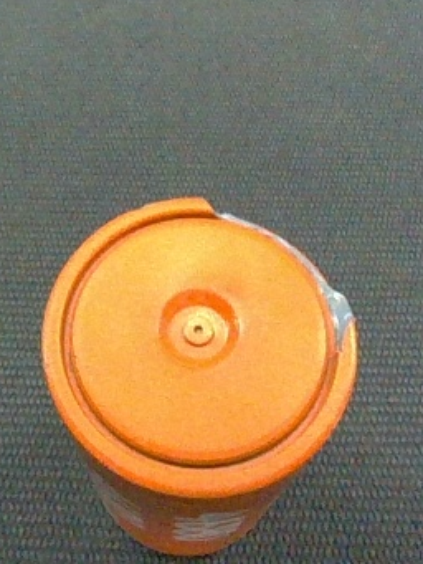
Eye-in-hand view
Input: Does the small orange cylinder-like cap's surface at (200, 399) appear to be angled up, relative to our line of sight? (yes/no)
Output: yes
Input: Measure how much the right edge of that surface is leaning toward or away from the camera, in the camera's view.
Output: 4° away
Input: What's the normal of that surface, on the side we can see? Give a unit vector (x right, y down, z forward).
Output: [0.09, -0.43, -0.90]
